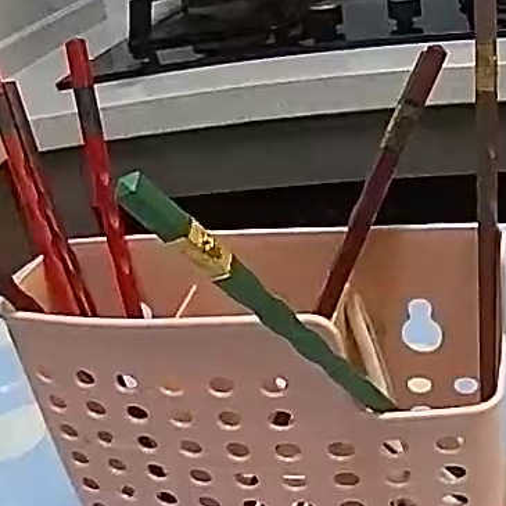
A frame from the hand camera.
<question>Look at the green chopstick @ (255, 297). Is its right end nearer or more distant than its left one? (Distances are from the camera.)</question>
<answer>more distant</answer>
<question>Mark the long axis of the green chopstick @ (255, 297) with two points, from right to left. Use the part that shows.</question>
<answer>(392, 415) and (120, 177)</answer>
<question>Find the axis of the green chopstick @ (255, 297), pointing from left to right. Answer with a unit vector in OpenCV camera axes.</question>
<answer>x=0.55, y=0.51, z=0.66</answer>
